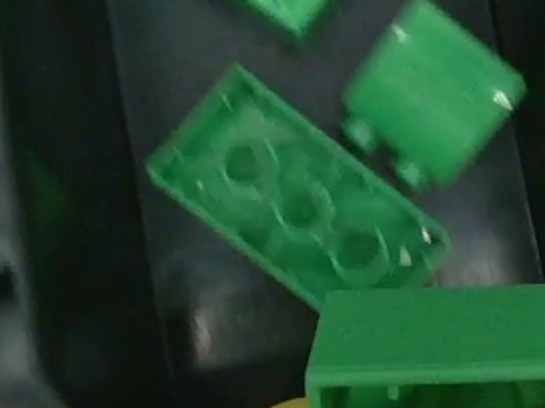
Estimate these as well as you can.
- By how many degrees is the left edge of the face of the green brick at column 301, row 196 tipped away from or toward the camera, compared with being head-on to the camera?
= Away by 2 deg
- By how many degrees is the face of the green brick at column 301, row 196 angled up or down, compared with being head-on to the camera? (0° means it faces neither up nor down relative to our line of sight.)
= Up by 2 deg
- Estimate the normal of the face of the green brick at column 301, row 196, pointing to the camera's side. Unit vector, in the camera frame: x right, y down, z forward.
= [-0.07, -0.03, -1.00]
